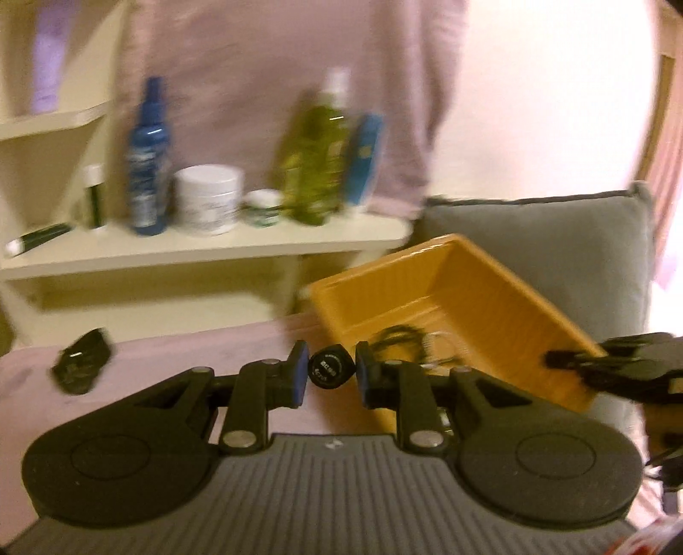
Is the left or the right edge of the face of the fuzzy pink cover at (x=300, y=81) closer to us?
Left.

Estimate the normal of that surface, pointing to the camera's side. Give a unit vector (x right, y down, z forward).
[0.46, 0.54, -0.71]

